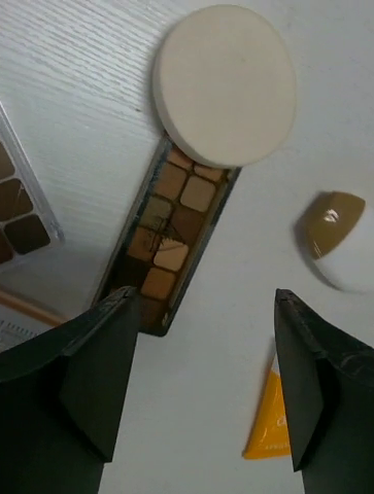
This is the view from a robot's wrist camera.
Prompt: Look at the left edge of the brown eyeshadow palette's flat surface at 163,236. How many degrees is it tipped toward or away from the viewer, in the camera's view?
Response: toward by 16 deg

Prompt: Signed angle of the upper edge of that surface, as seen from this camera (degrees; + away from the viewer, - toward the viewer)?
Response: -15

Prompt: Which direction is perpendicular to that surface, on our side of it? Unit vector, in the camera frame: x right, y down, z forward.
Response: x=0.31, y=0.28, z=-0.91

